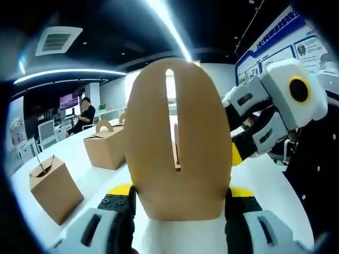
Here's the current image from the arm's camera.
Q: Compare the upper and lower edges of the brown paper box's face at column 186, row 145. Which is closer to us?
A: the upper edge
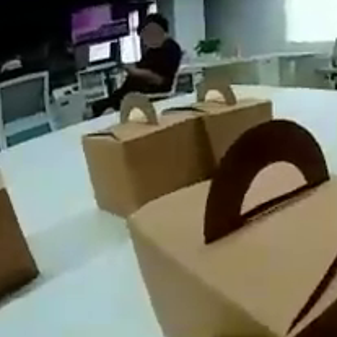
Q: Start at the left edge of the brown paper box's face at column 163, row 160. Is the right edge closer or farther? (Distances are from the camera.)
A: farther
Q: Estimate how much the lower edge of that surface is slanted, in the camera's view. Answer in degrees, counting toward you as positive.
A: -8
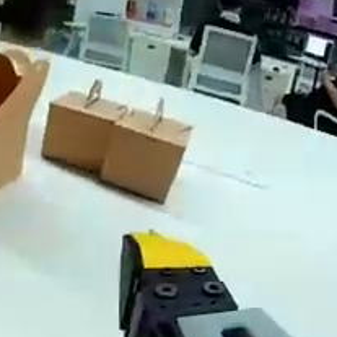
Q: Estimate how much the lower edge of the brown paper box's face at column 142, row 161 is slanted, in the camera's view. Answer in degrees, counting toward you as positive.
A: -19
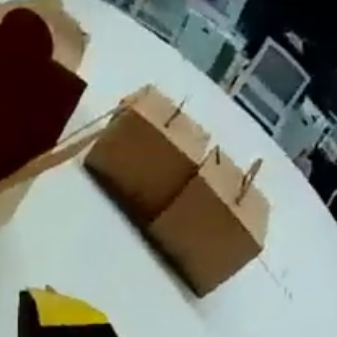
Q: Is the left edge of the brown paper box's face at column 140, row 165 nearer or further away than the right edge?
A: further away
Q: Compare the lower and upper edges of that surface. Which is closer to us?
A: the upper edge
